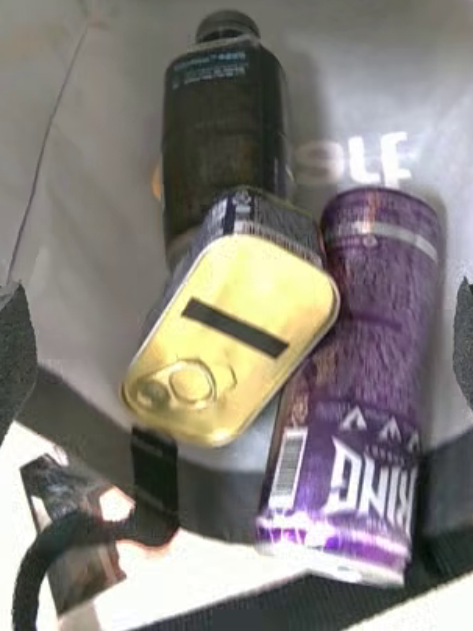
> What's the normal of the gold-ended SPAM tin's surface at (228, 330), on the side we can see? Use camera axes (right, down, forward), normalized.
[-0.04, 0.58, -0.82]
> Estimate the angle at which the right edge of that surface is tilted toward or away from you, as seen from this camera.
3 degrees toward
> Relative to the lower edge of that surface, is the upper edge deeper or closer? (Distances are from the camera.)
closer
